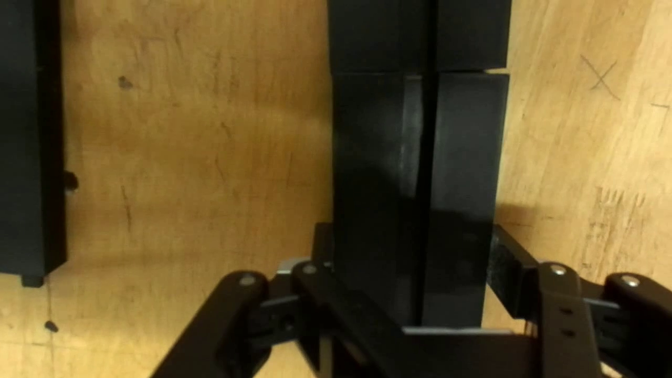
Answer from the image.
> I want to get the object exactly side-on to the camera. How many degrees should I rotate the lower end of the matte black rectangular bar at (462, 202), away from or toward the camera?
turn it toward the camera by 18 deg
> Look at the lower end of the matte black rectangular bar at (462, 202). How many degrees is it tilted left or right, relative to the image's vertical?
left by 7 deg
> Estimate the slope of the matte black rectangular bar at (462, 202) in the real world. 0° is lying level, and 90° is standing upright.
1 deg
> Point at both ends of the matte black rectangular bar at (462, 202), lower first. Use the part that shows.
(447, 330) and (476, 73)
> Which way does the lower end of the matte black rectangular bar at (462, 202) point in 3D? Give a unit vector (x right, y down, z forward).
[-0.02, 0.96, 0.27]
